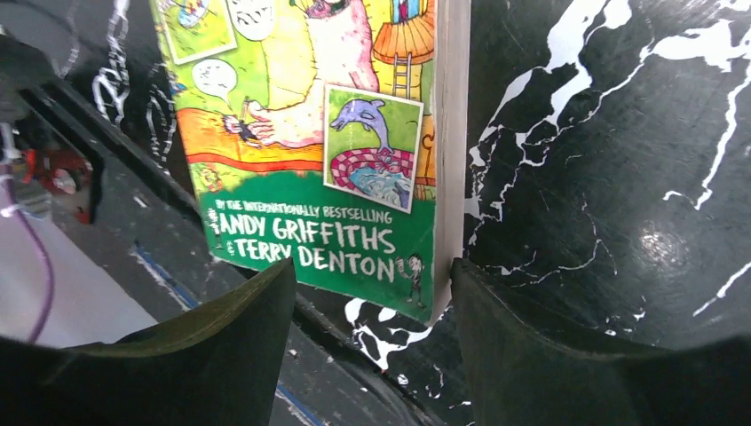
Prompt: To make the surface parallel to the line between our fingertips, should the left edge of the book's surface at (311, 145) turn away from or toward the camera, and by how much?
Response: turn it toward the camera by 29°

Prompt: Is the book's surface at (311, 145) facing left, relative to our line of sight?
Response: yes

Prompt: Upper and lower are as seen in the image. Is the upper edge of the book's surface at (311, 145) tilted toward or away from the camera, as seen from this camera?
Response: toward

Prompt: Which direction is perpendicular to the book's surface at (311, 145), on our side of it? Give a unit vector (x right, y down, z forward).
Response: [-0.48, 0.34, -0.81]

